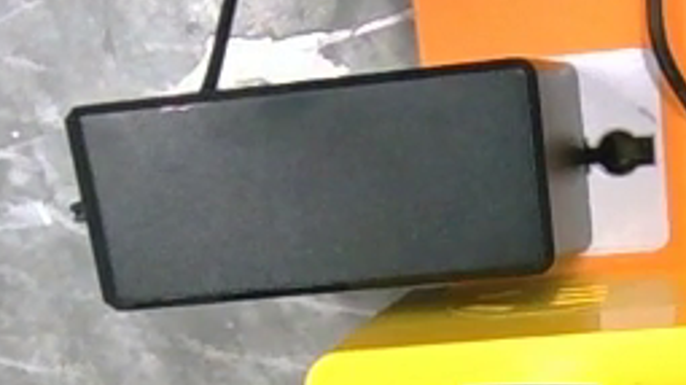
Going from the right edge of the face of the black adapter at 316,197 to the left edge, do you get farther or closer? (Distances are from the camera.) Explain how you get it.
Normal (right, down, forward): x=-0.31, y=0.05, z=-0.95
Result: Farther.
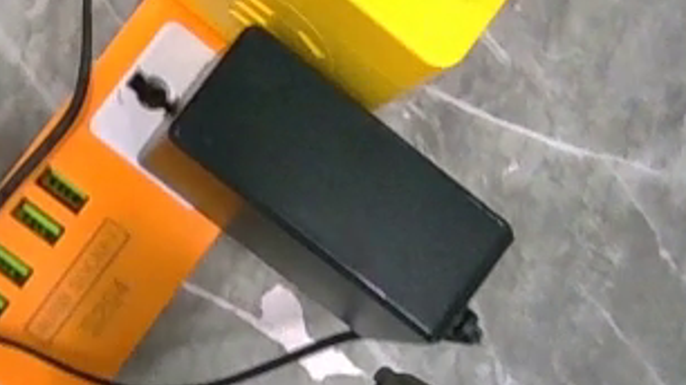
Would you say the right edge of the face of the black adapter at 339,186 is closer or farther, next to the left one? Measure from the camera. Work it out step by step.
Normal (right, down, forward): x=0.23, y=-0.06, z=-0.97
Result: Farther.
